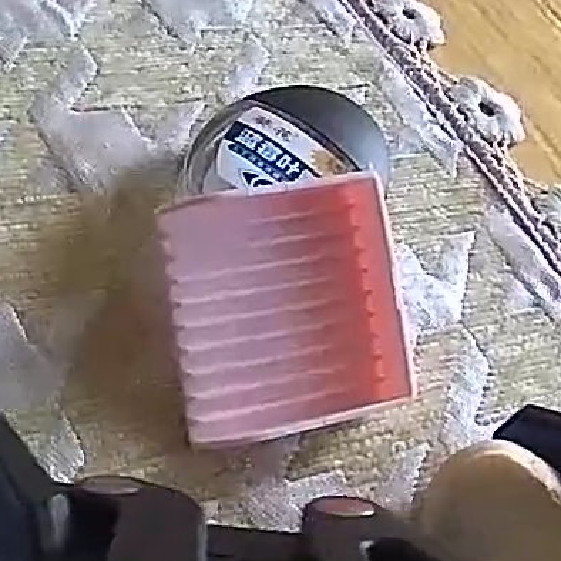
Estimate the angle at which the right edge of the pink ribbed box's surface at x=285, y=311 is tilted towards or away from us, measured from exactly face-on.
Away by 17°.
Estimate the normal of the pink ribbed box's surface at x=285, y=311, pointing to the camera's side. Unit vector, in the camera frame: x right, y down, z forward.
x=0.29, y=-0.11, z=-0.95
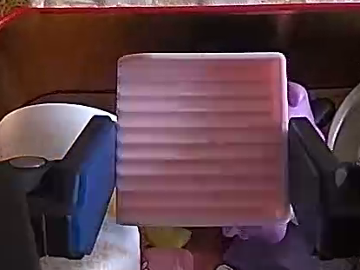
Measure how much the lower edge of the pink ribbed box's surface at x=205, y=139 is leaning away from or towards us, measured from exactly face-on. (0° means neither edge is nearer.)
Towards by 8°.
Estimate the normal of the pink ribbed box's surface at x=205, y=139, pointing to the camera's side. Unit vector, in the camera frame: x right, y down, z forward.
x=-0.08, y=-0.15, z=-0.98
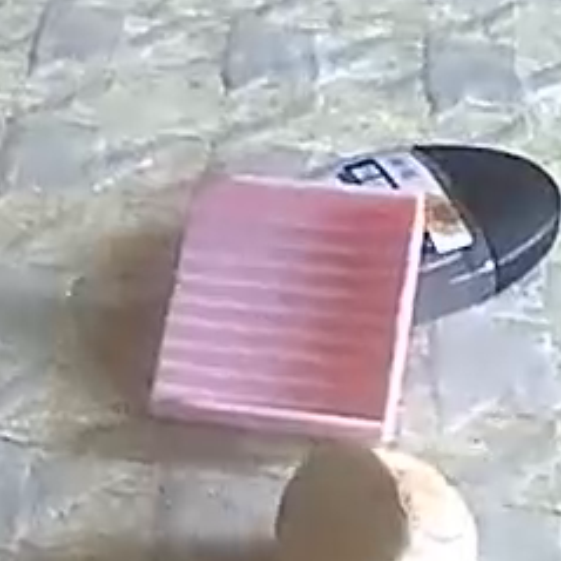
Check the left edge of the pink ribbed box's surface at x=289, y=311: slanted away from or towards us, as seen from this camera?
Away.
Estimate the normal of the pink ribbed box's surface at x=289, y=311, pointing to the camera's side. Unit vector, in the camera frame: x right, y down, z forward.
x=-0.29, y=-0.42, z=-0.86
